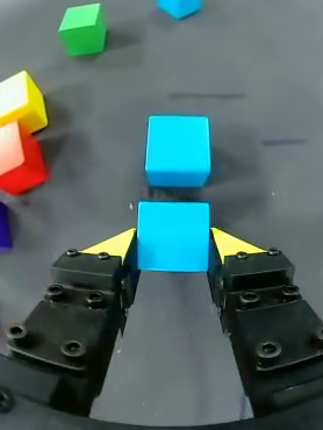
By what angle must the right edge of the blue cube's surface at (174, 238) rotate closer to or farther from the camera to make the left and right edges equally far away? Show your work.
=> Normal (right, down, forward): x=-0.06, y=-0.15, z=-0.99
Result: turn it 1 degree farther from the camera
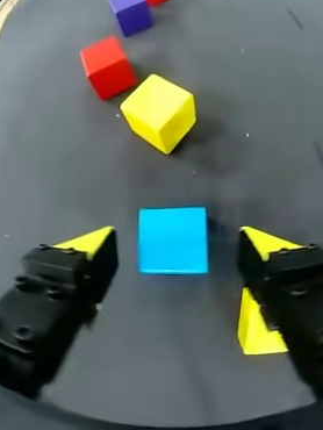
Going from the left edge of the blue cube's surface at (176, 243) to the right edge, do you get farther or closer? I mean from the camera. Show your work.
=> Normal (right, down, forward): x=-0.20, y=-0.18, z=-0.96
Result: closer
